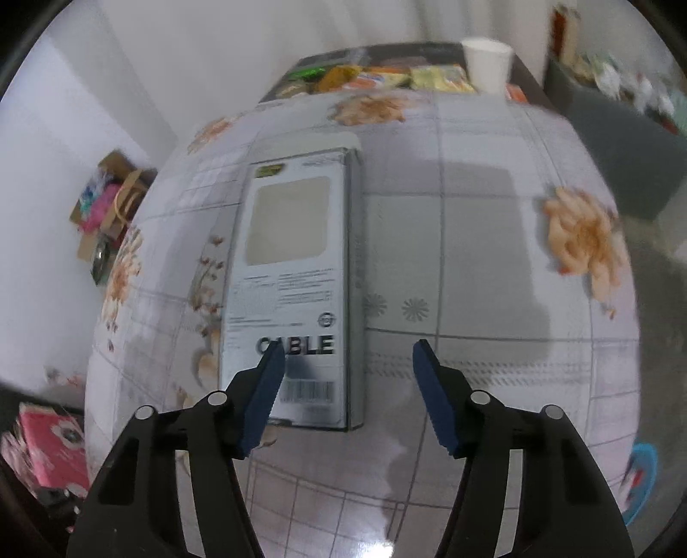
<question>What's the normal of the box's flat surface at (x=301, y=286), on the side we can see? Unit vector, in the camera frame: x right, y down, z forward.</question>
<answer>x=-0.25, y=-0.34, z=-0.91</answer>
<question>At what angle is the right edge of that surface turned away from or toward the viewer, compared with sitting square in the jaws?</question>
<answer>Toward the viewer by 14 deg</answer>
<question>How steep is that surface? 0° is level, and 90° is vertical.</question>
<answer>4 deg</answer>
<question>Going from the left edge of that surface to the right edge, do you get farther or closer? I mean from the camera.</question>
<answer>Closer</answer>
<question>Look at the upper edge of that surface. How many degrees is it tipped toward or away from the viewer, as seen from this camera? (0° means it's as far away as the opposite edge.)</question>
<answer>Away from the viewer by 20 deg</answer>
